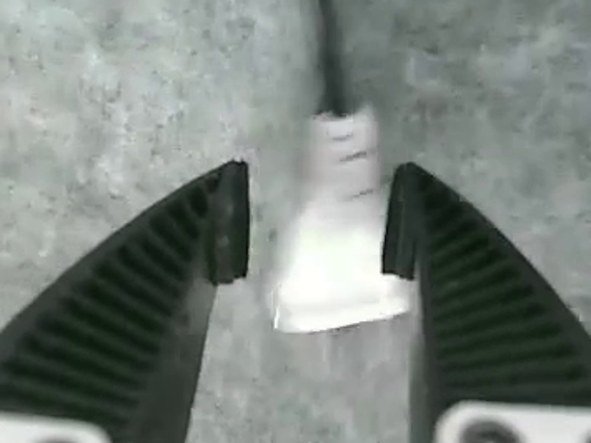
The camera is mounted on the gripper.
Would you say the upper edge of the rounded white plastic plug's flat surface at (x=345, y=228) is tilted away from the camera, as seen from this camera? No.
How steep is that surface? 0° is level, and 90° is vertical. 6 deg.
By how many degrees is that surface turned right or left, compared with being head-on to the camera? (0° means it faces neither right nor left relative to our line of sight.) Left by 1 deg.
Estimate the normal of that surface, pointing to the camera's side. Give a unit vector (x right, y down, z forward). (-0.08, 0.45, -0.89)
